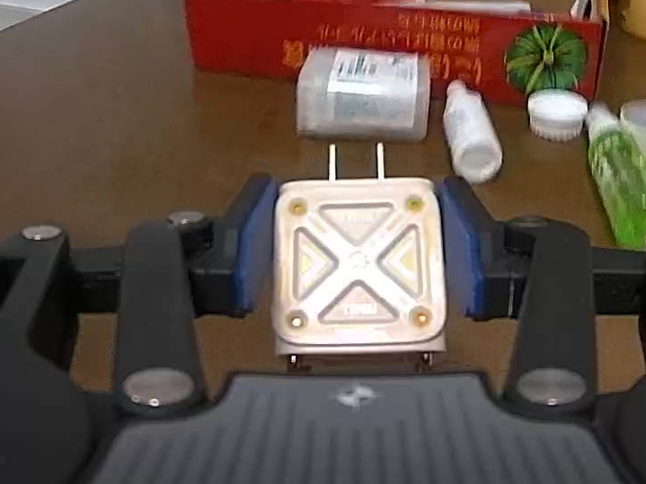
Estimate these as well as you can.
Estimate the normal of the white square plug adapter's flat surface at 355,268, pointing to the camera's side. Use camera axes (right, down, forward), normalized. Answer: x=-0.06, y=-0.52, z=-0.85
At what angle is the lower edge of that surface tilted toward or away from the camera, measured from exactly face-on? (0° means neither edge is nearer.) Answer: Toward by 29 degrees.
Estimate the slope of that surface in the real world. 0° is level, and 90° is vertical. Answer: 22 degrees.
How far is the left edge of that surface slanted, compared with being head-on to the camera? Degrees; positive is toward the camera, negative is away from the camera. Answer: -2
